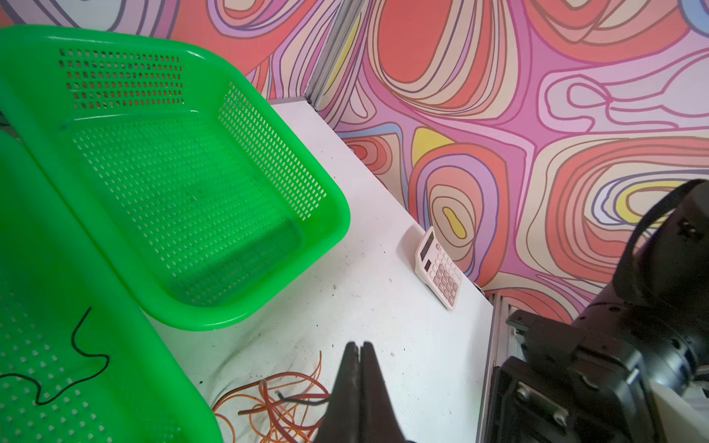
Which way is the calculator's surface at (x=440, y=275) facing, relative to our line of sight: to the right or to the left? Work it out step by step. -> Normal (right, down, forward): (0.60, -0.43, -0.67)
Result: Right.
